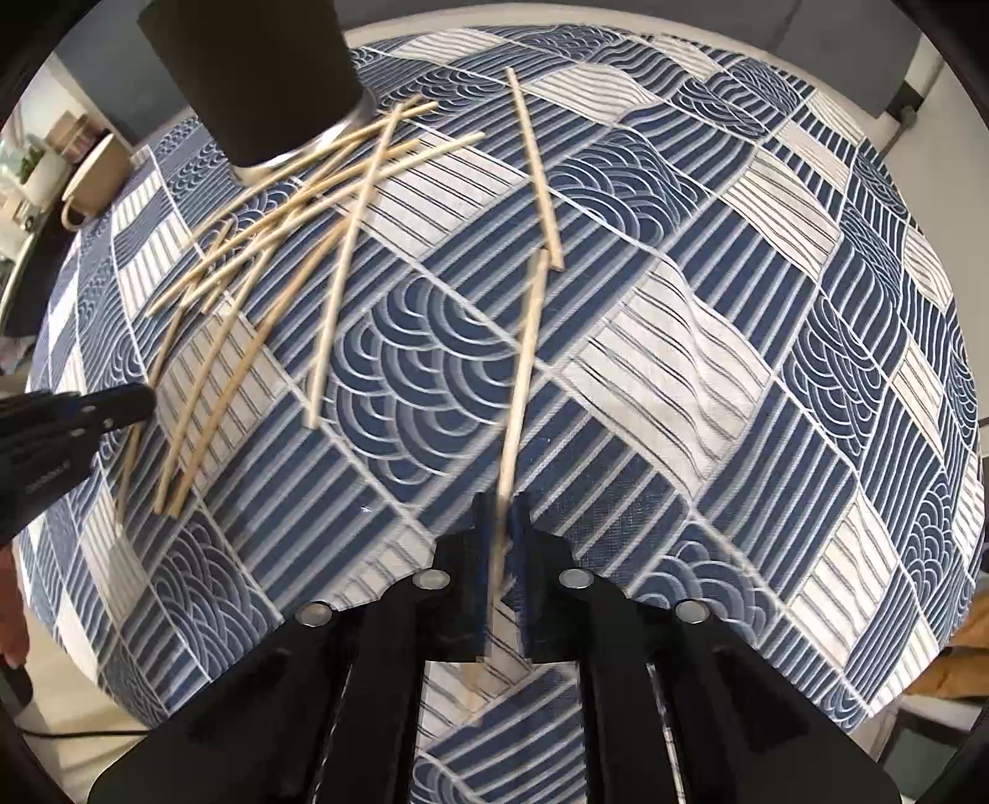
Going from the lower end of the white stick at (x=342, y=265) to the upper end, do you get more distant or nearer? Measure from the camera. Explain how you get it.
Ends: upper (x=397, y=110); lower (x=310, y=428)
Axis, lower to upper (right, down, forward): (0.06, -0.97, 0.22)
Result: more distant
